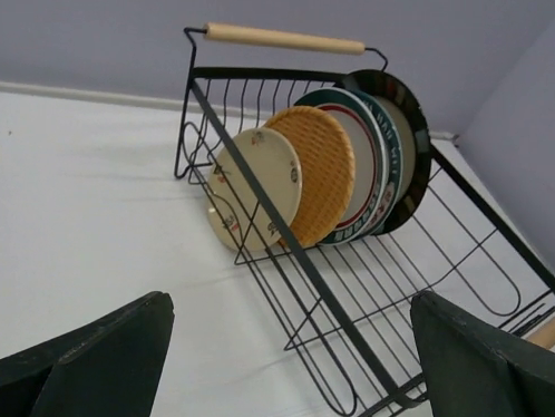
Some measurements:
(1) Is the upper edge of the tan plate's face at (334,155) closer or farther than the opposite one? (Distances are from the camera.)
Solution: Farther
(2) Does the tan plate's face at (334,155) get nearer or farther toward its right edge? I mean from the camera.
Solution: Nearer
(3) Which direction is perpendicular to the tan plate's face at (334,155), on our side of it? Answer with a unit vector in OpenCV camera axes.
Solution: [-0.64, -0.08, -0.77]
